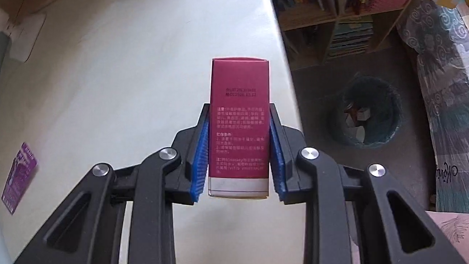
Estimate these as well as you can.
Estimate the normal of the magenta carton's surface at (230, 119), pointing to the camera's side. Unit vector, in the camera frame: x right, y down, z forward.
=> x=-0.06, y=0.01, z=-1.00
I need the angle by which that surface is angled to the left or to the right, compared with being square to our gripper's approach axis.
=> to the left by 4 degrees
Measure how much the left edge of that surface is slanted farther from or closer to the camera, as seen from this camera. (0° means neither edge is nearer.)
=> farther from the camera by 5 degrees
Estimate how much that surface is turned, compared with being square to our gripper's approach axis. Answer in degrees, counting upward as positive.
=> 33
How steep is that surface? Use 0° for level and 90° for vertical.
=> 9 degrees
